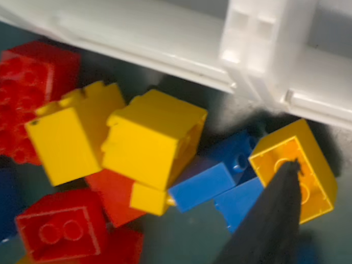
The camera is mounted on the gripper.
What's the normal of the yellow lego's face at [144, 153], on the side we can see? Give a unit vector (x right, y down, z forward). [-0.48, 0.45, -0.75]
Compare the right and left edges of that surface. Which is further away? Left.
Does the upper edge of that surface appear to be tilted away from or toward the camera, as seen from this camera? Toward.
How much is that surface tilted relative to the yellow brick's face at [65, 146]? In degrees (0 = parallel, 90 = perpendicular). 1°.
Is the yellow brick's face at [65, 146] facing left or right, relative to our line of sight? Left.
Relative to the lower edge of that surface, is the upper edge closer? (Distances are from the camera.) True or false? True.
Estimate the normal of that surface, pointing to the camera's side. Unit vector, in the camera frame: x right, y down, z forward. [-0.48, 0.46, -0.75]
